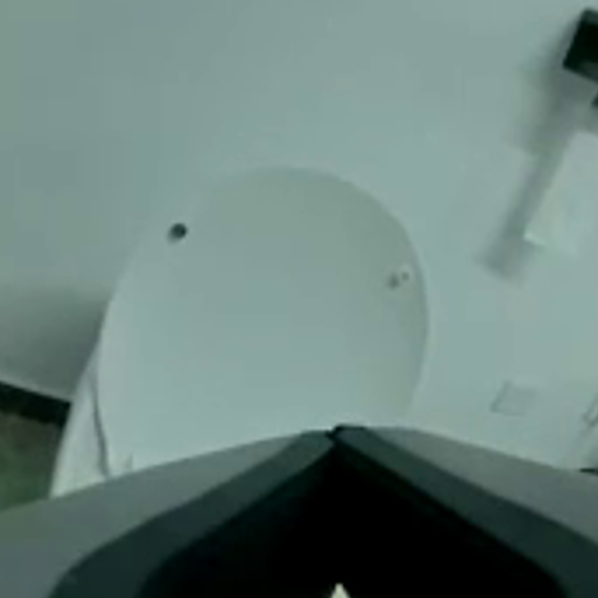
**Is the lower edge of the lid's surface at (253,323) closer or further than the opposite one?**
Further

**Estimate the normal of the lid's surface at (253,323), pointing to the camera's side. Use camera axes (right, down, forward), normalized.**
[0.14, 0.41, -0.90]

